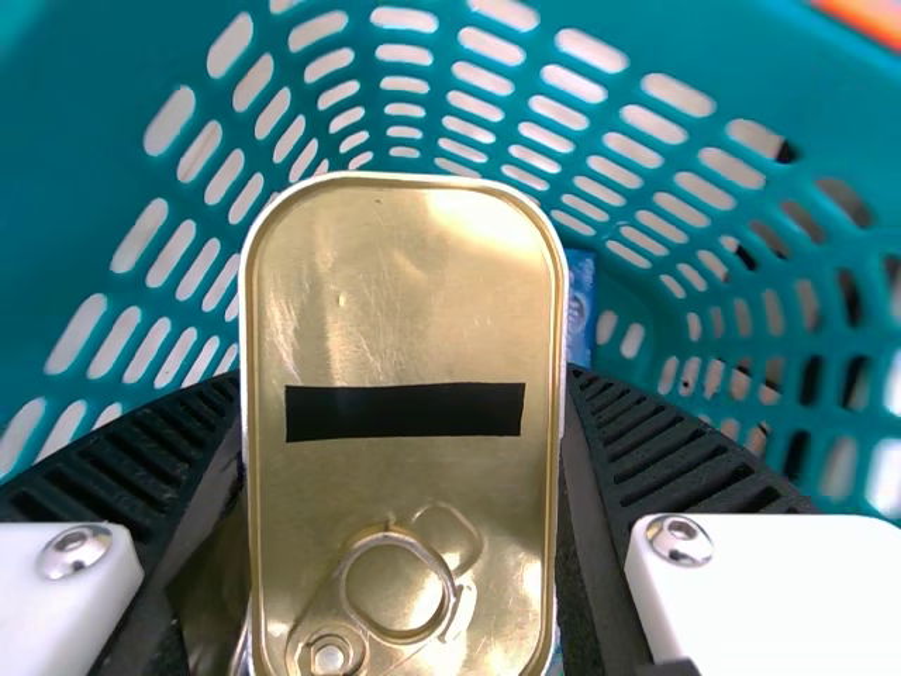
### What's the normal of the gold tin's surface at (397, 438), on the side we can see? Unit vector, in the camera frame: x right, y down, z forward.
x=0.13, y=0.01, z=-0.99

